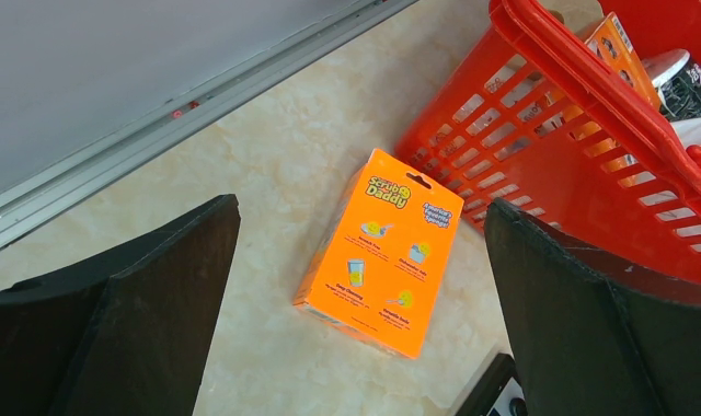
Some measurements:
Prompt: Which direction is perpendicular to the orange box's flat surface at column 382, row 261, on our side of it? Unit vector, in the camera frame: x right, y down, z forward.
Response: x=0.35, y=-0.26, z=-0.90

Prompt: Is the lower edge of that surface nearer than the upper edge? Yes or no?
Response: Yes.

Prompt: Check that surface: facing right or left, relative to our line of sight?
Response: Right.

